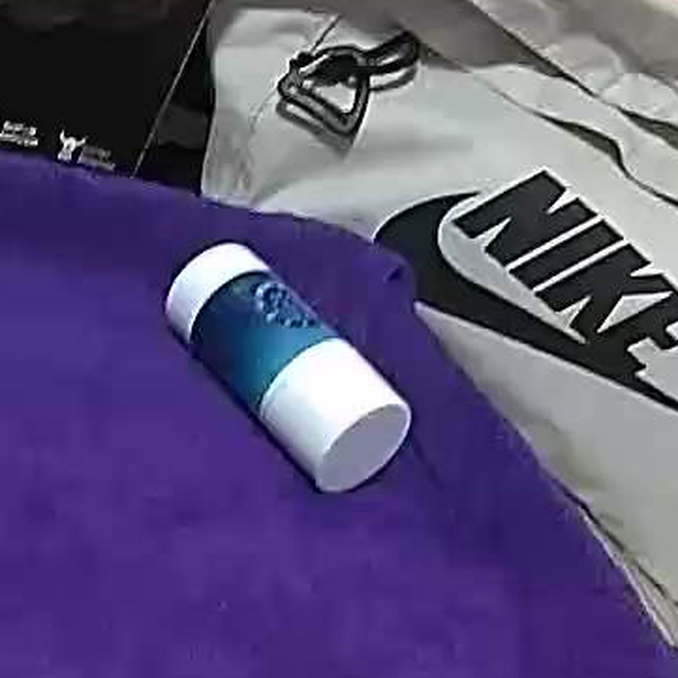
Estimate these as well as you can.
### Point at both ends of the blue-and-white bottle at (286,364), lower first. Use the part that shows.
(379,472) and (187,261)

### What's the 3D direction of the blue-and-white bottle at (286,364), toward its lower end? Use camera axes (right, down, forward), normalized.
[0.62, 0.65, -0.44]

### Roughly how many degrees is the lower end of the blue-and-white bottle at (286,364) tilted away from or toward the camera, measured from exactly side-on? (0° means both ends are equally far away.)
toward the camera by 27 degrees

